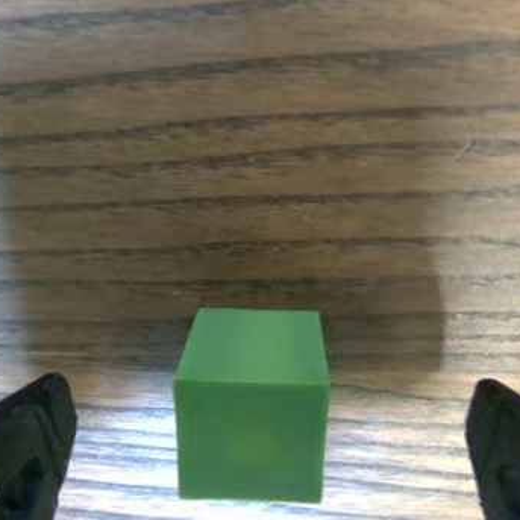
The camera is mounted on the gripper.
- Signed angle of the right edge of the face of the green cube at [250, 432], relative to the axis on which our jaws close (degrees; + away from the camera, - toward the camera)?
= 0
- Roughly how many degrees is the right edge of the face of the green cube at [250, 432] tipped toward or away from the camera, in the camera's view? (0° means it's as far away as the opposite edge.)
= 3° toward
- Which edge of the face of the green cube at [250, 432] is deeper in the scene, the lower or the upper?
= Lower
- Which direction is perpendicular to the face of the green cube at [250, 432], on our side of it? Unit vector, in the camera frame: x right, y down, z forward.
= [-0.03, 0.31, -0.95]
